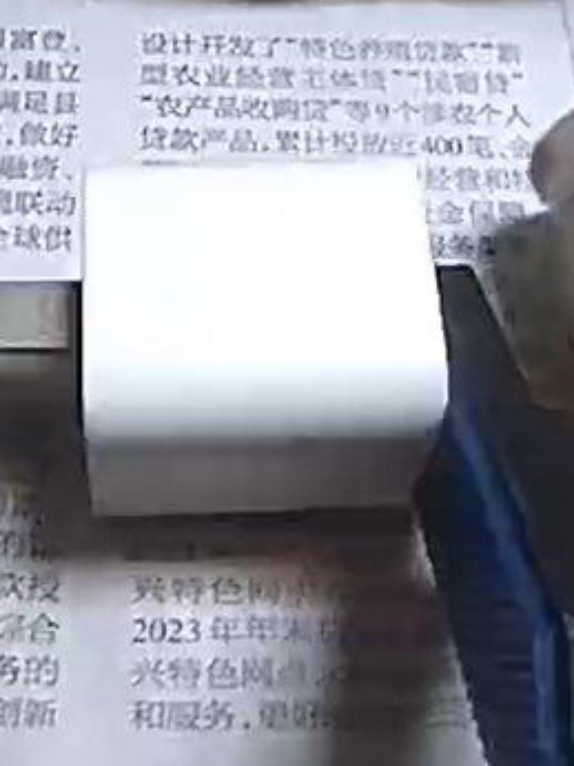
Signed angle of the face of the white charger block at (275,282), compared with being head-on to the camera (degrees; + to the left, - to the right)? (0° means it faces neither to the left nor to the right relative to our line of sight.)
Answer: -5
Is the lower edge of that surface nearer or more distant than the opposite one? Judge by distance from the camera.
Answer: nearer
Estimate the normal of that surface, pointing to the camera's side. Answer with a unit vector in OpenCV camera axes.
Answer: x=0.09, y=-0.37, z=-0.92
